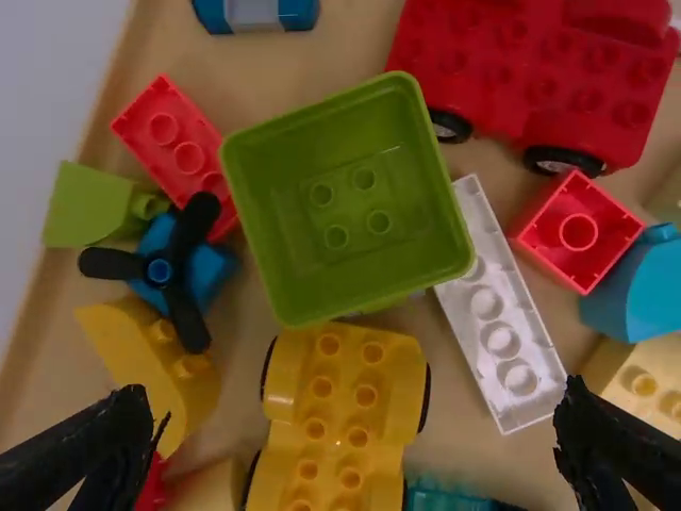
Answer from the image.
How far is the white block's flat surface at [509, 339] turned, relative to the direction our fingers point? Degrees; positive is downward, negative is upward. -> -21
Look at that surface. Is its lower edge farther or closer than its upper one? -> Farther
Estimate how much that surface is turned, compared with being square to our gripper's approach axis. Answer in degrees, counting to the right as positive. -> -7
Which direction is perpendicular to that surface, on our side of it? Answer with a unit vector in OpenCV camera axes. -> (-0.13, 0.08, -0.99)
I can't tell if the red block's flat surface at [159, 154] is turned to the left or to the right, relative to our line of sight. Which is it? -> Left
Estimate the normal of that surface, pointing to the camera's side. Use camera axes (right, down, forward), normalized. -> (-0.10, -0.02, -0.99)
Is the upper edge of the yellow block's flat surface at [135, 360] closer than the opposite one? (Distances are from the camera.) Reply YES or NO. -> YES
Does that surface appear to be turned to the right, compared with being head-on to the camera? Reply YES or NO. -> NO
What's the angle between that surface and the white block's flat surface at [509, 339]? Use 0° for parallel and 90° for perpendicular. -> 3 degrees
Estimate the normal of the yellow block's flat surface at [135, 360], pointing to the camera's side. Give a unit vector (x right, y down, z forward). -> (-0.18, 0.11, -0.98)
